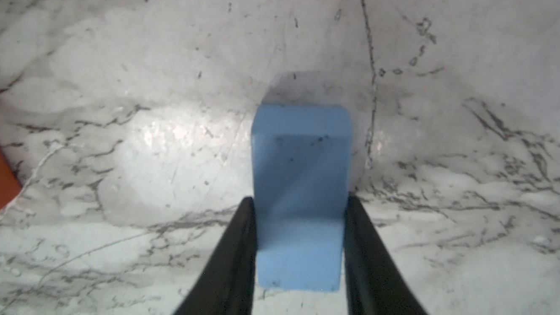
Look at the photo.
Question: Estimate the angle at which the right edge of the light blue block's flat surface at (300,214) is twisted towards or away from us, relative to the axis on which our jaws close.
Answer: Towards by 3°.

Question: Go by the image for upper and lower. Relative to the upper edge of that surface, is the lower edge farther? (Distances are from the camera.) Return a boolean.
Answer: True

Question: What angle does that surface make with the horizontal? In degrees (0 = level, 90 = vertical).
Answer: 2°.

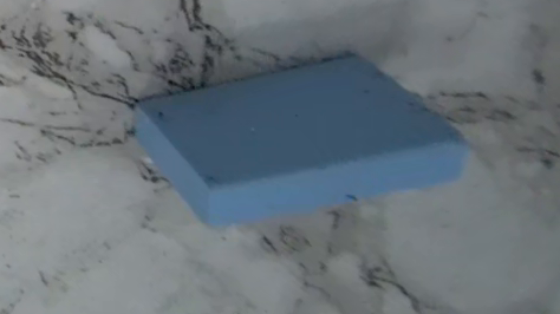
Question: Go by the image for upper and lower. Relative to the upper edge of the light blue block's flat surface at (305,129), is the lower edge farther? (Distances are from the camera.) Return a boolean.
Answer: False

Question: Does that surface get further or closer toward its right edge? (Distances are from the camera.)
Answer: Further.

